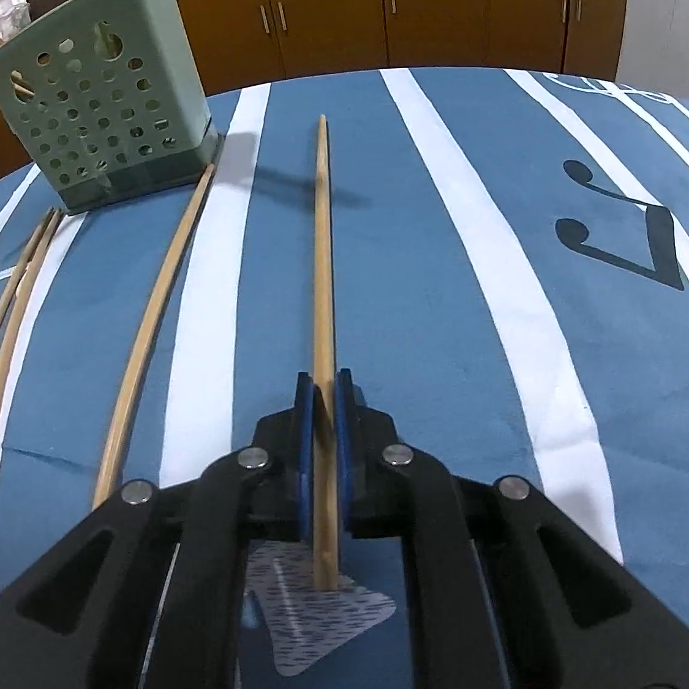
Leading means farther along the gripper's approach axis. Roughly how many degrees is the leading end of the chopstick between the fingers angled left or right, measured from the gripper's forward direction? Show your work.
Ends: upper [321, 115]; lower [327, 590]
Axis, lower to upper (right, down, forward): (-0.04, -0.86, 0.50)
Fingers: (-0.05, -0.39, 0.92)
Result: 1 deg left

